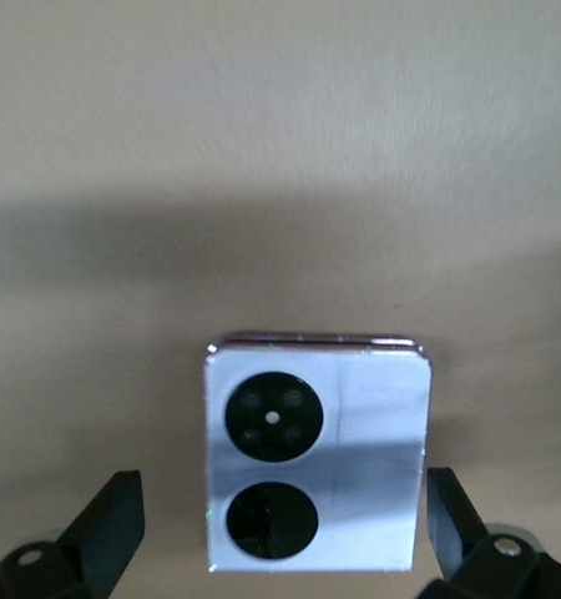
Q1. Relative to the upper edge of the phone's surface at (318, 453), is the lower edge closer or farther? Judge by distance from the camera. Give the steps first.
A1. Normal (right, down, forward): (-0.04, 0.20, -0.98)
Result: farther

